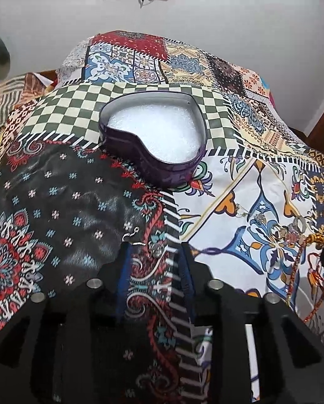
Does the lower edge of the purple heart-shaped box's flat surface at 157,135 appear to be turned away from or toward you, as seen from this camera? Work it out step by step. Normal (right, down, forward): (0.19, -0.44, -0.88)
Result: toward me
